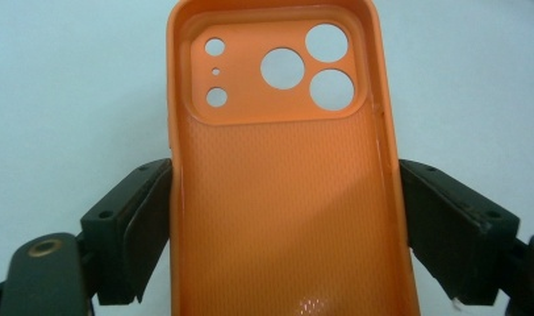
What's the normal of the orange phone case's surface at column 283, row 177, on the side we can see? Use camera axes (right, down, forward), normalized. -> (0.05, -0.15, -0.99)
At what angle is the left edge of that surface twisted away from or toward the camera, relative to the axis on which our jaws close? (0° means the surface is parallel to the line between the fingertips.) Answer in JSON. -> {"direction": "none", "degrees": 0}
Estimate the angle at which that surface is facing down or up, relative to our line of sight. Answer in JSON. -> {"direction": "up", "degrees": 5}
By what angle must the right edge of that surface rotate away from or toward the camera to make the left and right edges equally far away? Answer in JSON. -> {"turn": "toward", "degrees": 6}
